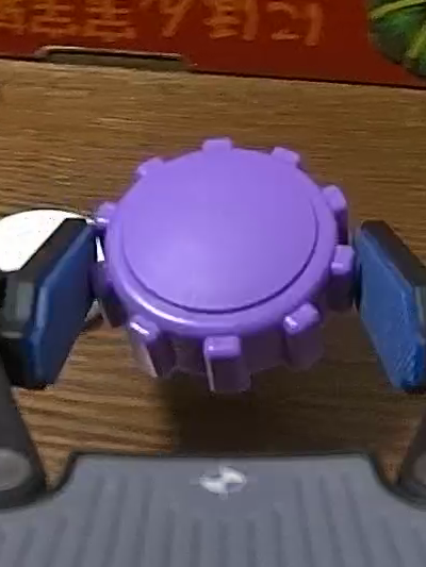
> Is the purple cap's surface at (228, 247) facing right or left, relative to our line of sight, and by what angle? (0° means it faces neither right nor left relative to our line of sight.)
1° right
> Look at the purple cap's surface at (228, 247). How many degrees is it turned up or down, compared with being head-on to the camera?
34° up
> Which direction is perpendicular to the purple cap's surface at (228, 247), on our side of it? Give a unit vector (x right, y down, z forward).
x=0.00, y=-0.53, z=-0.85
